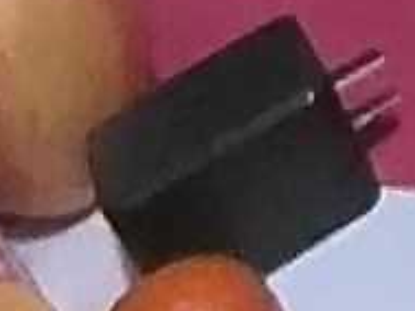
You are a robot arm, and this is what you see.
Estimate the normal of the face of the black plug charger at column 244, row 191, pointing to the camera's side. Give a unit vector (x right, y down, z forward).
[0.21, 0.44, -0.87]

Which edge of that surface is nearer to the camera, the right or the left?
left

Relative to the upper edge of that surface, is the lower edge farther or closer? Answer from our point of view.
farther

